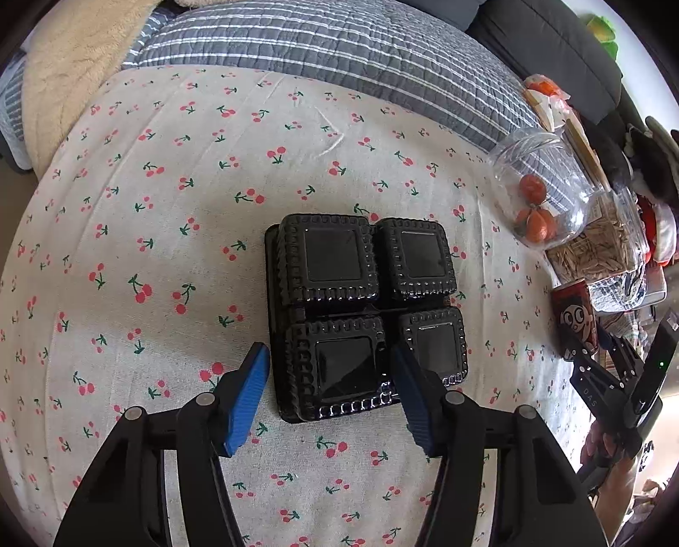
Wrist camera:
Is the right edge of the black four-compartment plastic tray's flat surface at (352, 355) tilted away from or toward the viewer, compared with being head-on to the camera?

Away from the viewer.

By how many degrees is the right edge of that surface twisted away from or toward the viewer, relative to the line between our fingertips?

Away from the viewer by 13°.

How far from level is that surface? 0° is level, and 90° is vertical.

3°.

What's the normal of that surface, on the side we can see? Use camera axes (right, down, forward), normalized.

(0.26, -0.26, -0.93)

